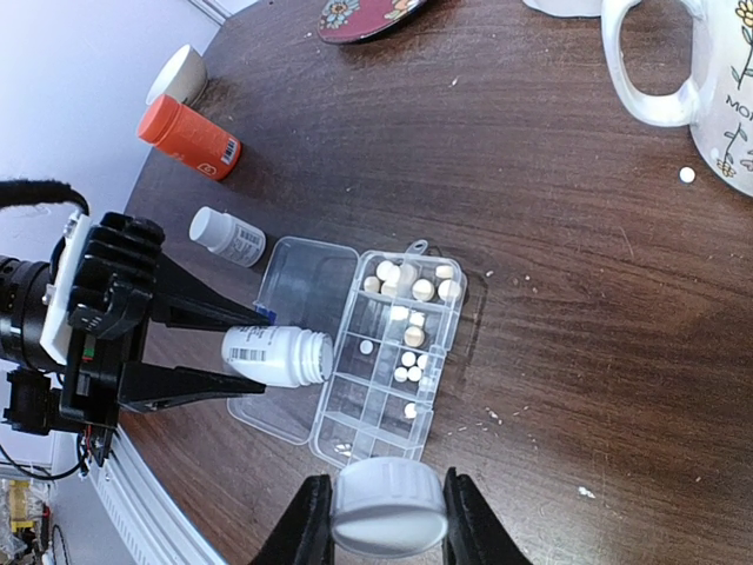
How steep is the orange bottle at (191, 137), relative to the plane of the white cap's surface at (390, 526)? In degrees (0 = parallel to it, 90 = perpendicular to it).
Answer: 40 deg
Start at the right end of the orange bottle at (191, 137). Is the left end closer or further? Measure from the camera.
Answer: closer
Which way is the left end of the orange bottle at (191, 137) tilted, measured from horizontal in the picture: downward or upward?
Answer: up
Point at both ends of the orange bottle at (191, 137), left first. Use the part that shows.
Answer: (147, 111) and (235, 164)
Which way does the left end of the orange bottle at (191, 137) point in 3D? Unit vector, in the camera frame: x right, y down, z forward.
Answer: [-0.55, -0.28, -0.79]
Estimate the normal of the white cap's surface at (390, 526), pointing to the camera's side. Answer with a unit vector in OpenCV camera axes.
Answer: [0.01, 0.34, -0.94]
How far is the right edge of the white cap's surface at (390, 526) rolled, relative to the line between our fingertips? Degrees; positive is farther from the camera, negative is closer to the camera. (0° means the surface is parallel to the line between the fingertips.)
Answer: 2
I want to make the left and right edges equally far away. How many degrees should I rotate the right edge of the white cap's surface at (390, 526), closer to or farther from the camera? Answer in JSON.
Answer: {"turn": "closer", "degrees": 4}
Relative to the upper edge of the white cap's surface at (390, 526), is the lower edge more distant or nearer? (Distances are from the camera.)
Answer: more distant
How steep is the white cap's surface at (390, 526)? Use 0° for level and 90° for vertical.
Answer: 50 deg
